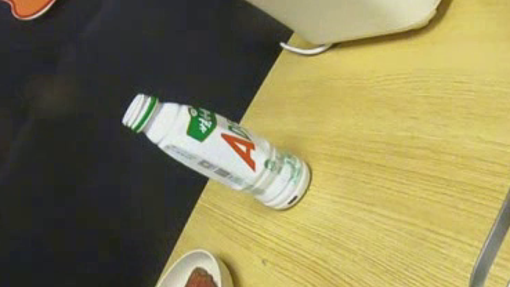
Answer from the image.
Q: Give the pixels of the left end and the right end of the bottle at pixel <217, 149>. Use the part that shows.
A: <128, 107> and <303, 196>
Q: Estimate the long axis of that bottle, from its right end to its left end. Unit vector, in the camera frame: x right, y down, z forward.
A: x=-0.81, y=-0.52, z=-0.28
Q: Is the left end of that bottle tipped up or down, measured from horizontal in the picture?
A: Up
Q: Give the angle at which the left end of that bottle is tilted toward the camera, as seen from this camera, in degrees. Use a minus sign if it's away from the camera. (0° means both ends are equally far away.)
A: 13
